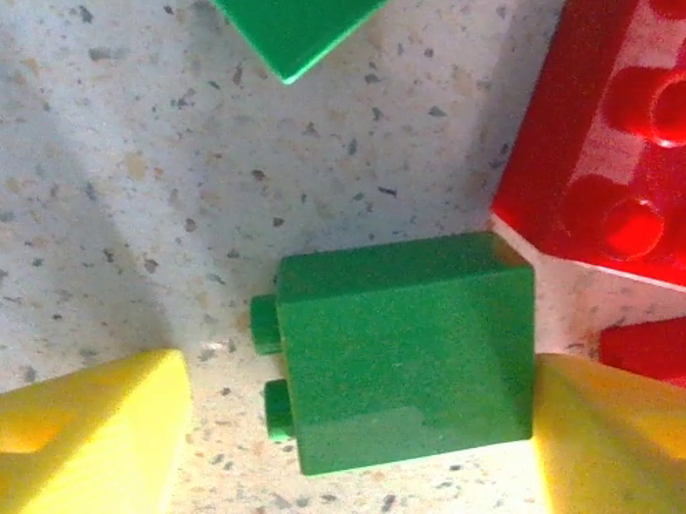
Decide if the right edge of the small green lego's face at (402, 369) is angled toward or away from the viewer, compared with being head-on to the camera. Away from the viewer.
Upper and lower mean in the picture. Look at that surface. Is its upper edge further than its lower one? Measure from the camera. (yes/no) No.
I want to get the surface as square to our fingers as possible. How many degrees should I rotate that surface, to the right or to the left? Turn it to the left by 7°.
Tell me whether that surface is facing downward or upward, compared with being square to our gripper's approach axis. Upward.
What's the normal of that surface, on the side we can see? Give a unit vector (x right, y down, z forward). x=0.09, y=0.38, z=-0.92
